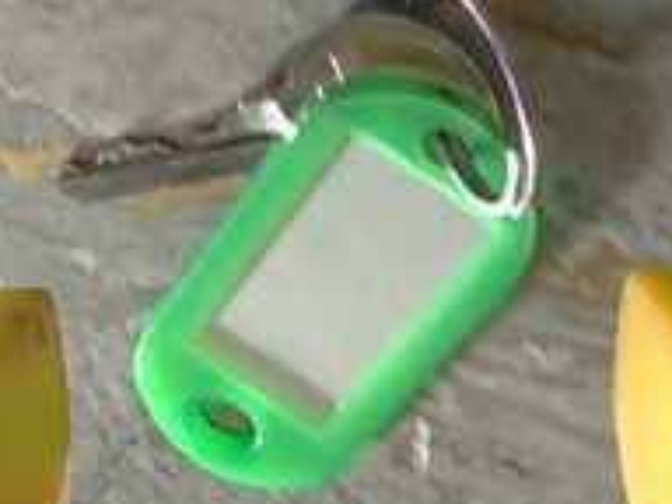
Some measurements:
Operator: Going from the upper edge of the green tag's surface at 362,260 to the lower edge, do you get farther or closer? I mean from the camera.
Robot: Farther.
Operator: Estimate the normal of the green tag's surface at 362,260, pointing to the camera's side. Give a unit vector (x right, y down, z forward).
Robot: x=-0.30, y=0.60, z=-0.74
